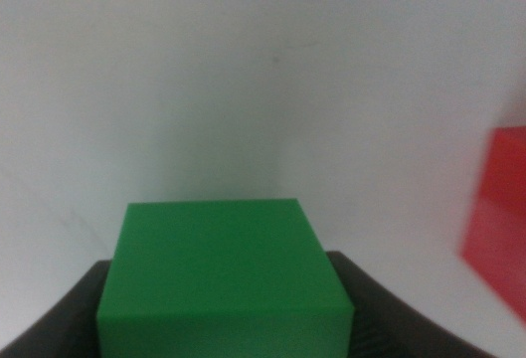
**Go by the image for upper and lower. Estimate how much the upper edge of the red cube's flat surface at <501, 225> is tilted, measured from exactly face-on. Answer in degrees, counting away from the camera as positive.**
0

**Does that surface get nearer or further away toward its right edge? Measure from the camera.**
nearer

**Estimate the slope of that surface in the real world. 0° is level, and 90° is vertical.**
86 degrees

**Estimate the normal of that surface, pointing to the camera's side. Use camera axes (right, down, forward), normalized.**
(-0.99, -0.02, -0.14)

